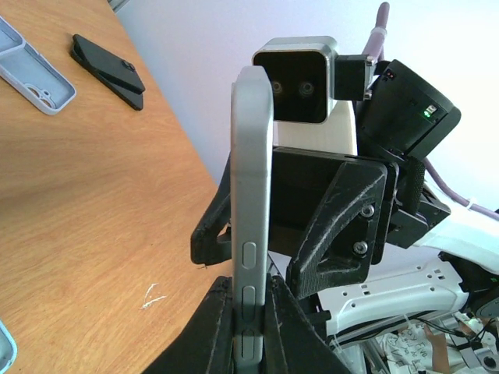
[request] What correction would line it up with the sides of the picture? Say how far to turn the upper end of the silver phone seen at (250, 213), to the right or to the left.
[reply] 0°
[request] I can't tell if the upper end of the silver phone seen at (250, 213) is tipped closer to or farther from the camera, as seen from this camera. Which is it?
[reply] closer
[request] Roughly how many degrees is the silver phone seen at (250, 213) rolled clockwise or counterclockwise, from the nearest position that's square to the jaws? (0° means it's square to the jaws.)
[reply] 0°
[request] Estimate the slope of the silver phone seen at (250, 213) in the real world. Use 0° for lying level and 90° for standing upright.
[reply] 34°
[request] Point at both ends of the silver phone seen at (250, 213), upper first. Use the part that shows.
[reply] (250, 66) and (249, 373)
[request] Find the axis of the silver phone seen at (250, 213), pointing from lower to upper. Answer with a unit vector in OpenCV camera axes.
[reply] [0.00, -0.92, -0.39]
